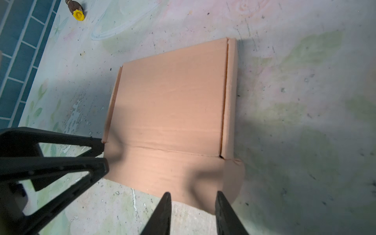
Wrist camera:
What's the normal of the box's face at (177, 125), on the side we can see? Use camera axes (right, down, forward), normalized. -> x=-0.44, y=-0.24, z=-0.86
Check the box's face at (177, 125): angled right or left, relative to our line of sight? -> Left
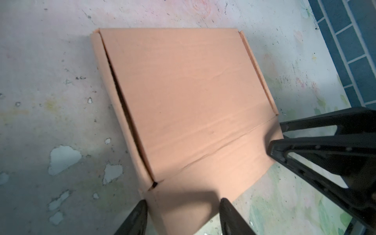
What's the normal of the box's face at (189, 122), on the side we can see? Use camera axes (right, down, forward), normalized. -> x=0.43, y=-0.29, z=-0.86
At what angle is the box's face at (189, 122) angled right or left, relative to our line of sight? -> Right by 27 deg
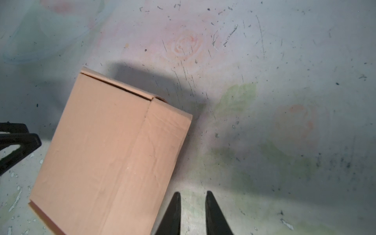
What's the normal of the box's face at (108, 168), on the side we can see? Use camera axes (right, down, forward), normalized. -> x=-0.25, y=-0.16, z=-0.95
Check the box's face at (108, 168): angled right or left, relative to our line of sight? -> Left
